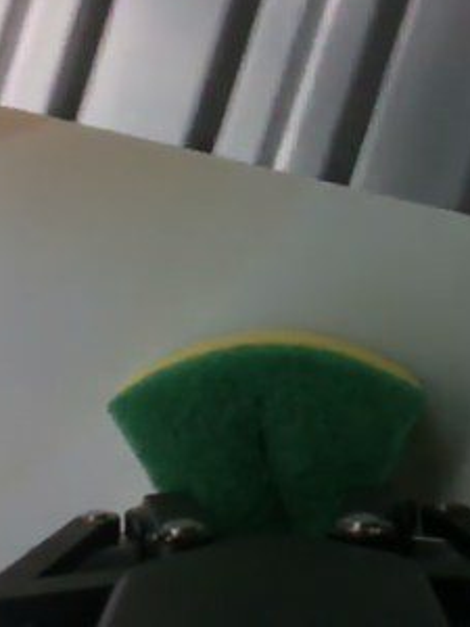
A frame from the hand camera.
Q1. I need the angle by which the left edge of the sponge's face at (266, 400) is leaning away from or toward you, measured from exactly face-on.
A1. 0°.

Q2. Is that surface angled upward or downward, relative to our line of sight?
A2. Upward.

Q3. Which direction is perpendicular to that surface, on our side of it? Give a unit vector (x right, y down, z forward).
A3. x=-0.03, y=-0.50, z=-0.87

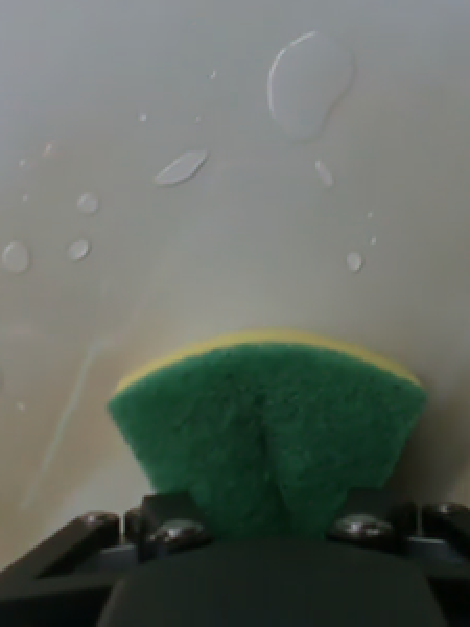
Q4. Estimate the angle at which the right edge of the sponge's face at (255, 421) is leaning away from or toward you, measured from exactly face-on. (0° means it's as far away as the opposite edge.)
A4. Away from me by 3°.

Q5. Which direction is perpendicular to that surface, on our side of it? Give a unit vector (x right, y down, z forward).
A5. x=0.03, y=-0.24, z=-0.97

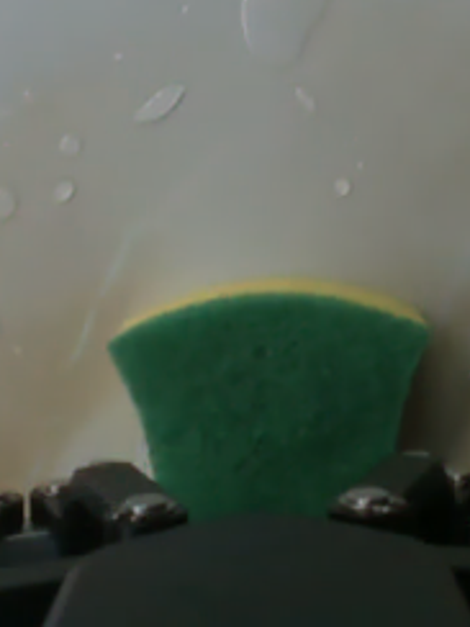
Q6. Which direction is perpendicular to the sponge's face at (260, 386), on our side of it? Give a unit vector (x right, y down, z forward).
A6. x=0.02, y=0.15, z=-0.99

